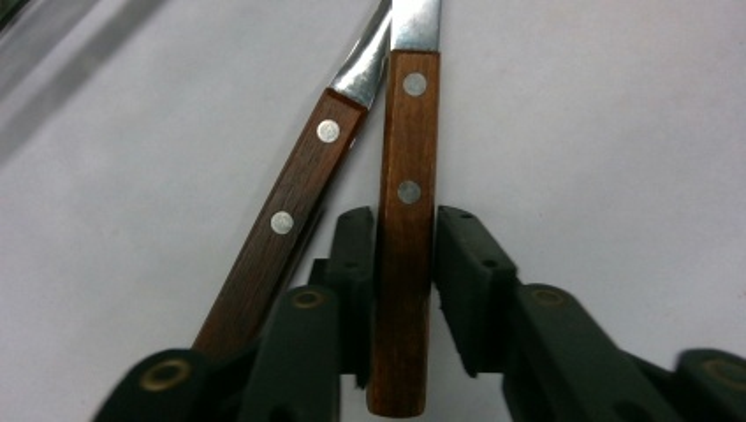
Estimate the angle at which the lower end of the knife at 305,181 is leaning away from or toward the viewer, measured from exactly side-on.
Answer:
Toward the viewer by 1 degree
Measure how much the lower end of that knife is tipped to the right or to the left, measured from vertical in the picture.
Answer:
To the left by 27 degrees
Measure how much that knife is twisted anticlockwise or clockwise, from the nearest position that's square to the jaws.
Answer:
Clockwise by 28 degrees
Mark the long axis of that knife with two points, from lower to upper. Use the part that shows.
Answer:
215,360 and 395,4
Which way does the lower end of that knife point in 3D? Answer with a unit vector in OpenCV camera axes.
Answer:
[-0.45, 0.89, -0.02]
